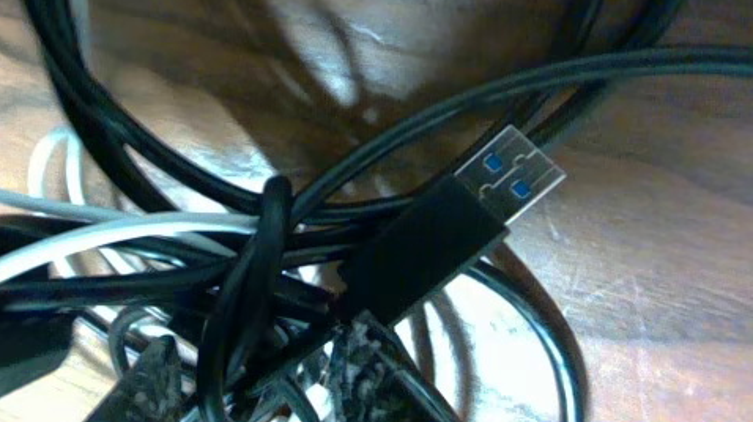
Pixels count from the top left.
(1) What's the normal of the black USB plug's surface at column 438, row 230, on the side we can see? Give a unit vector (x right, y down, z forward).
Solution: [0.08, -0.16, -0.98]
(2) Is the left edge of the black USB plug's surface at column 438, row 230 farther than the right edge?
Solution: no
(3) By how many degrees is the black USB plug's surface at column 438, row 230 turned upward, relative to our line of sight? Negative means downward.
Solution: 7
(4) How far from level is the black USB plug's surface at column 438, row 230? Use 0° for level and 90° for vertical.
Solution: 34°
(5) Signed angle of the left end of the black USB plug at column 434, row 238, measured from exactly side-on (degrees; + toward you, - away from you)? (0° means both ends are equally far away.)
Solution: 12
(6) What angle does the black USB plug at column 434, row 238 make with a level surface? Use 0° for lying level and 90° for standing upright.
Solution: 31°
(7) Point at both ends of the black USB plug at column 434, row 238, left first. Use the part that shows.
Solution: column 341, row 321 and column 536, row 146
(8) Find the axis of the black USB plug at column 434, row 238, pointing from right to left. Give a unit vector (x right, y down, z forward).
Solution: [-0.73, 0.67, -0.16]
